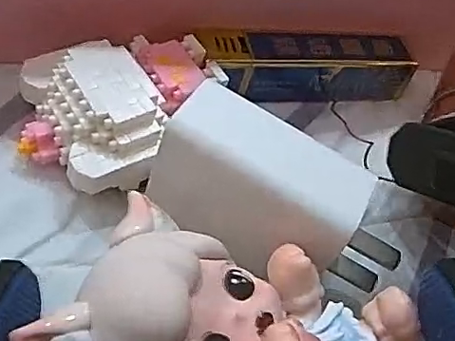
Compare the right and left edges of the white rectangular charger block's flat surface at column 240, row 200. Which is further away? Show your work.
Normal (right, down, forward): (-0.36, 0.42, -0.83)
Result: The left edge.

